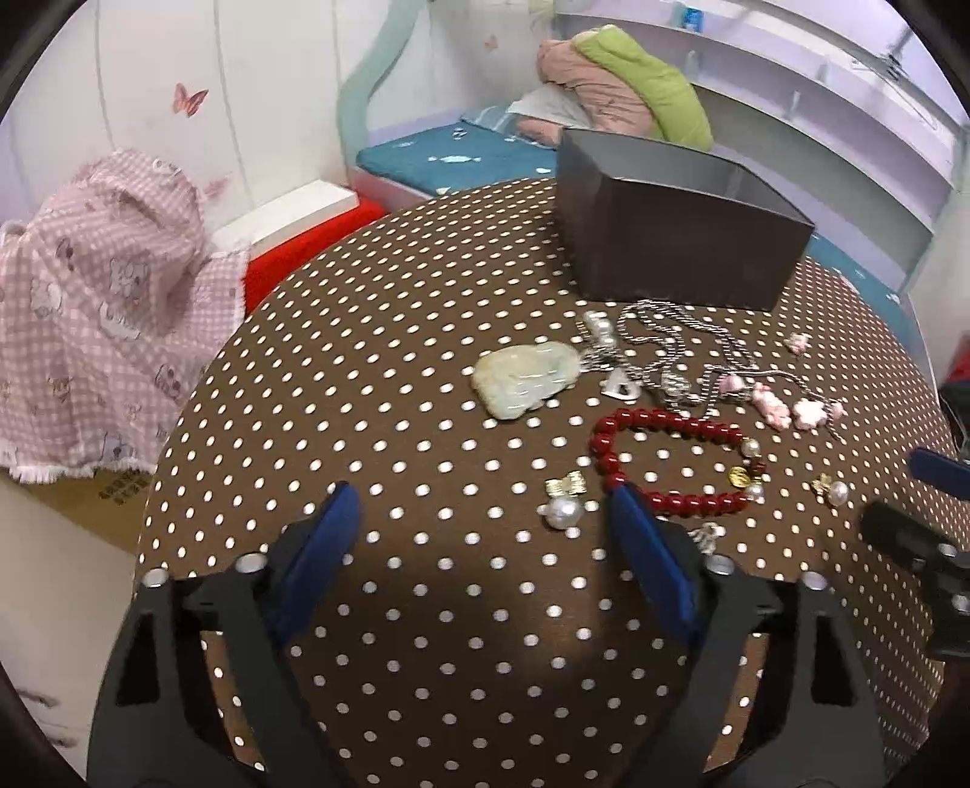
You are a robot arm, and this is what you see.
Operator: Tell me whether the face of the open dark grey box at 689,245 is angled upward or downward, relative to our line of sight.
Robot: down
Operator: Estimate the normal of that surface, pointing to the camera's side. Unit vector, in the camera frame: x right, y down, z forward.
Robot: x=0.05, y=0.81, z=-0.59
